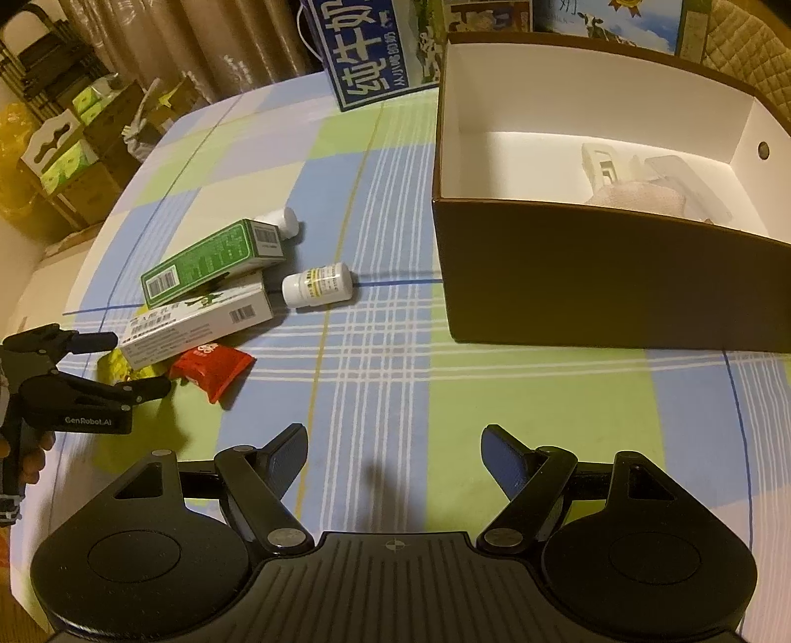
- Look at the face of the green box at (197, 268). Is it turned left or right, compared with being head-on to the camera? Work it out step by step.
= Normal (right, down, forward): x=-0.14, y=0.15, z=-0.98
Result: Left
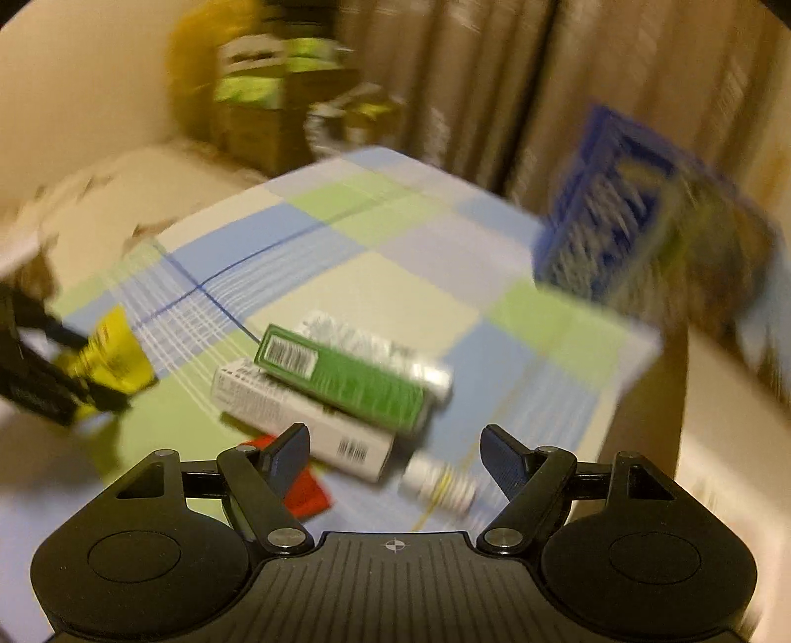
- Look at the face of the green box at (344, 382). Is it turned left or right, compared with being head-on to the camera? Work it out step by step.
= Normal (right, down, forward): x=-0.18, y=-0.25, z=-0.95
Result: Left
